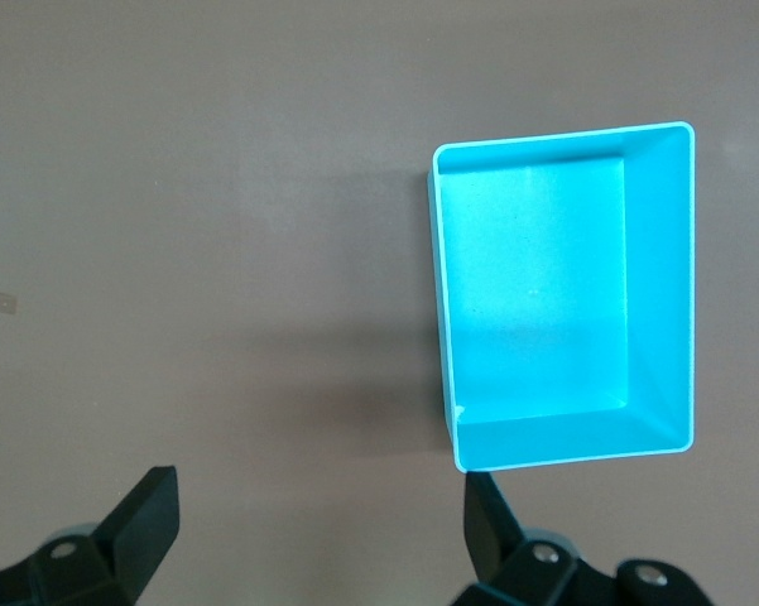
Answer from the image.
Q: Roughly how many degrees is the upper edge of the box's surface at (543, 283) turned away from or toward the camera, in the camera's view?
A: toward by 6 degrees
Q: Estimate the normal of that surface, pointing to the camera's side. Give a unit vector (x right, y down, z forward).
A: [0.04, 0.13, -0.99]
